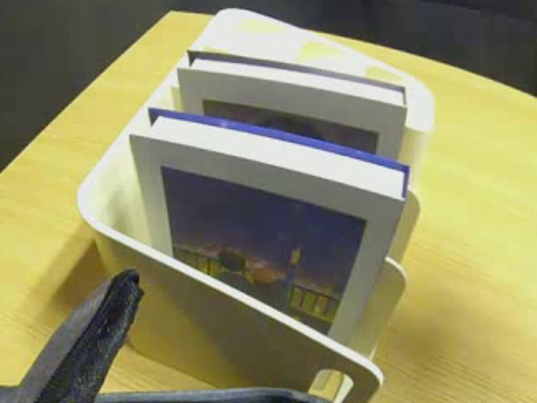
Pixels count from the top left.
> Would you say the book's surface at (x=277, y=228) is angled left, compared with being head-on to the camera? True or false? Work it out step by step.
Normal (right, down, forward): [-0.32, 0.65, -0.69]
Result: true
